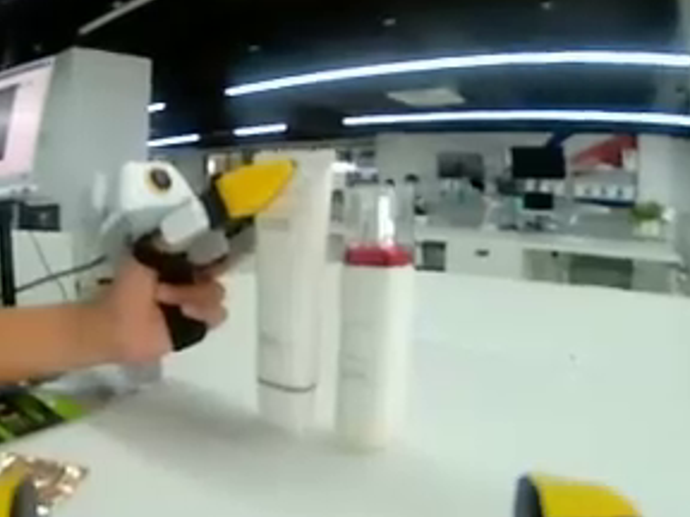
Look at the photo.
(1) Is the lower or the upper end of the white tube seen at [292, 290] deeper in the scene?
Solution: The lower end.
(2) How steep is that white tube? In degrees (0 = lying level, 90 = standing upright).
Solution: 82°.
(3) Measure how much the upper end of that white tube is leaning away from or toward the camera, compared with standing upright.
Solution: 7° toward the camera.
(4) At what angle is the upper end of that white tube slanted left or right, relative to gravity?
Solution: 4° right.
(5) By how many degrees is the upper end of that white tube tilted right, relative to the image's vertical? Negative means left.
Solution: 5
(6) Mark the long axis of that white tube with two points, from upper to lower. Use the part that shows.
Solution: [304, 149] and [279, 430]
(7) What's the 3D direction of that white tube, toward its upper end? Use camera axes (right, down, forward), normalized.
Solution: [0.11, -0.97, -0.21]
